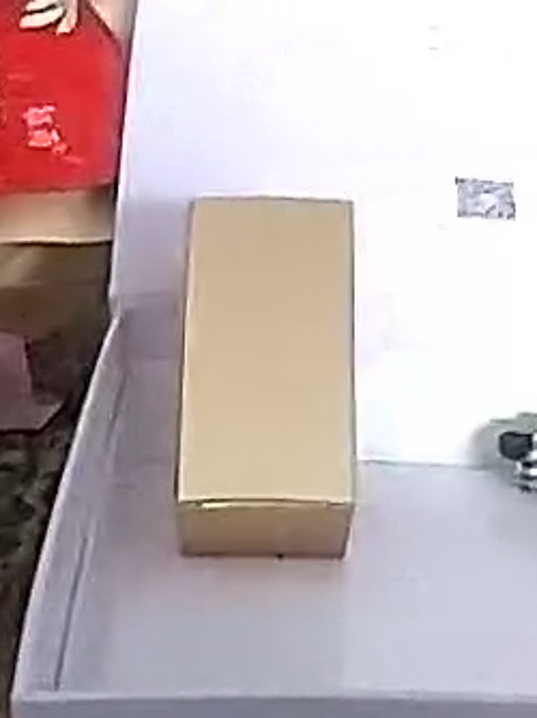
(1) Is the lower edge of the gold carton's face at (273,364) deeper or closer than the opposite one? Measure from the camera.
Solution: closer
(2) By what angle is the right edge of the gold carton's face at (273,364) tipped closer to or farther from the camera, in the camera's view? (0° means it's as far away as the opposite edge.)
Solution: 0 degrees
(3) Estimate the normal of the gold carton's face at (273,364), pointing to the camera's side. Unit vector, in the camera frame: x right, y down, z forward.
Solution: x=-0.01, y=-0.49, z=-0.87
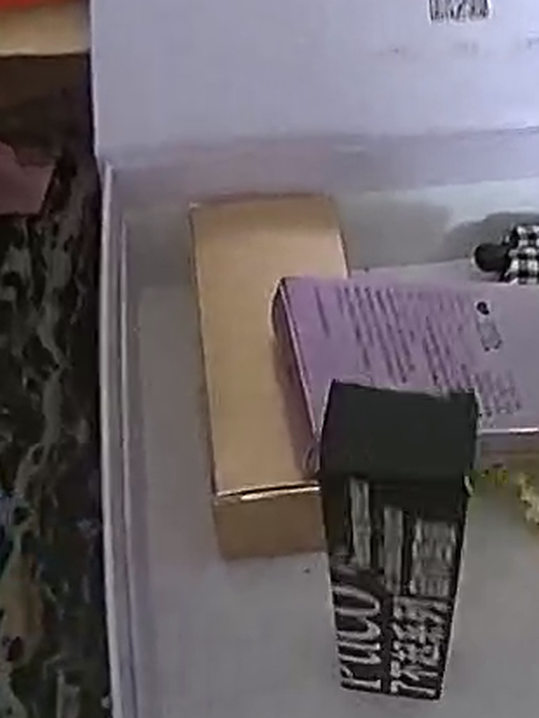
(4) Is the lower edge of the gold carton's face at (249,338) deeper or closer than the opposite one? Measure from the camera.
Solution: closer
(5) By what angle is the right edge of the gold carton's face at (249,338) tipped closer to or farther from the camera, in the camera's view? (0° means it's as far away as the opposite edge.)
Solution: 0 degrees
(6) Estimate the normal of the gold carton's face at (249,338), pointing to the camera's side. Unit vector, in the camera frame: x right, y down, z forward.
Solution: x=0.01, y=-0.58, z=-0.81
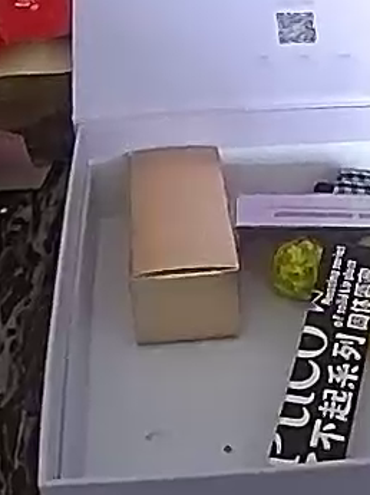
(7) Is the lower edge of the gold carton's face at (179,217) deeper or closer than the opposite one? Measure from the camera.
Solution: closer
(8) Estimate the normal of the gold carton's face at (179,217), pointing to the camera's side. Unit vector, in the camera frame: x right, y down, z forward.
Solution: x=-0.04, y=-0.81, z=-0.59
